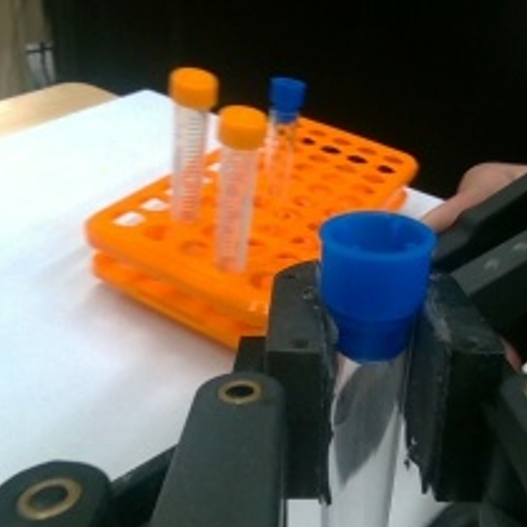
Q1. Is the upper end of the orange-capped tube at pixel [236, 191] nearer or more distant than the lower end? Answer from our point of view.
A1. Nearer

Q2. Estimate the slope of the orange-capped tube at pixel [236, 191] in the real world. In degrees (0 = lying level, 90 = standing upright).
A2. 85 degrees

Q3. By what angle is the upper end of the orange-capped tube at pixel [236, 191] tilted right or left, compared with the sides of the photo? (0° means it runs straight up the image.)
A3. 5 degrees right

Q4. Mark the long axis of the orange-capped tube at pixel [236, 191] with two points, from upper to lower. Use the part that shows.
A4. [244, 107] and [228, 270]

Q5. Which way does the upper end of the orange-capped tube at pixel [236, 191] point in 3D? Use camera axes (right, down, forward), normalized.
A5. [0.11, -0.76, -0.64]

